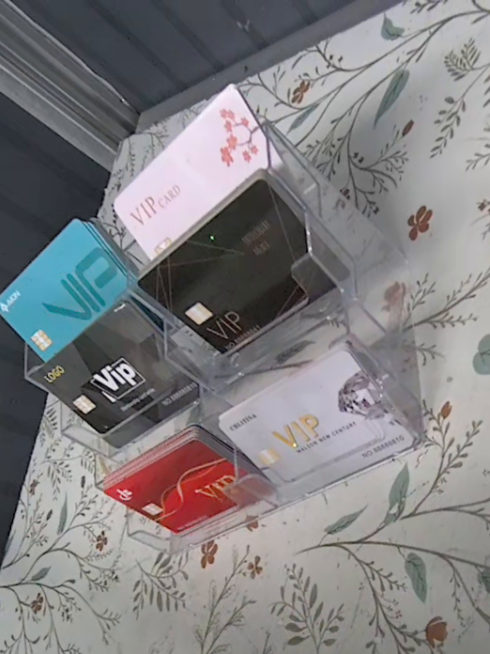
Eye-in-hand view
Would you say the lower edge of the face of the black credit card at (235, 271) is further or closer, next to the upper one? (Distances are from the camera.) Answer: Further.
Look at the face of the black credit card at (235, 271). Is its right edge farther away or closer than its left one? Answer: Closer.
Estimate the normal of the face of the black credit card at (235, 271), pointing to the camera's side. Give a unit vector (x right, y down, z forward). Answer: [-0.18, 0.69, -0.70]
